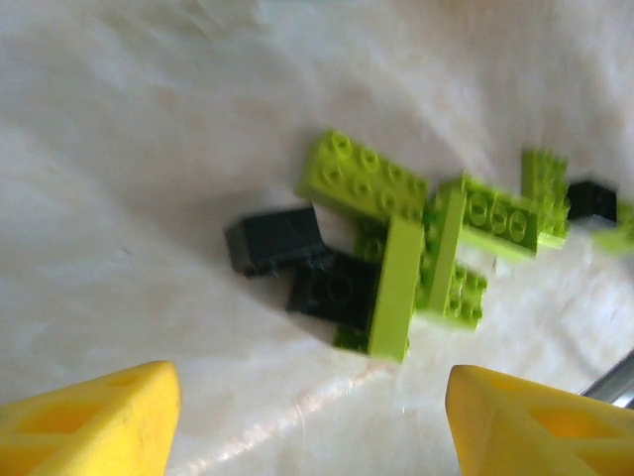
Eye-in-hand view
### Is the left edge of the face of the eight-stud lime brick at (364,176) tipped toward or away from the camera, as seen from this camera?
toward the camera

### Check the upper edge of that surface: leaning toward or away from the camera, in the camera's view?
away from the camera

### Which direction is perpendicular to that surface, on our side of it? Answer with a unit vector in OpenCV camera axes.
x=0.41, y=-0.11, z=-0.90

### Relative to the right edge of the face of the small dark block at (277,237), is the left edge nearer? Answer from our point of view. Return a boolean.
true

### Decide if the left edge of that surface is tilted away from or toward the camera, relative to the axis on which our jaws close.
toward the camera

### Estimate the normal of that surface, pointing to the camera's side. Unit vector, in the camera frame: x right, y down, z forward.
x=0.42, y=-0.15, z=-0.90

